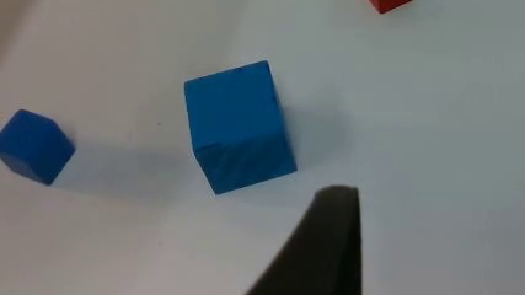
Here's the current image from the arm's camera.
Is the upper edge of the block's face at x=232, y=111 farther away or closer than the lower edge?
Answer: farther away
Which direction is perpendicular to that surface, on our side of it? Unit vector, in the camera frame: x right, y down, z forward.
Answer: x=-0.19, y=-0.52, z=-0.83
